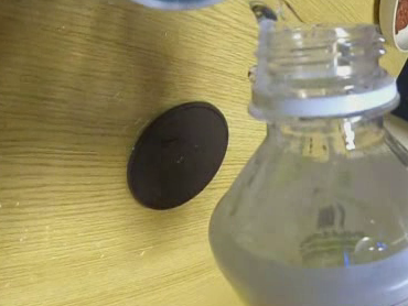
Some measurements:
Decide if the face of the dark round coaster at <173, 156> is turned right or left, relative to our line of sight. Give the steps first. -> Normal (right, down, forward): x=0.62, y=0.52, z=-0.59
Result: right
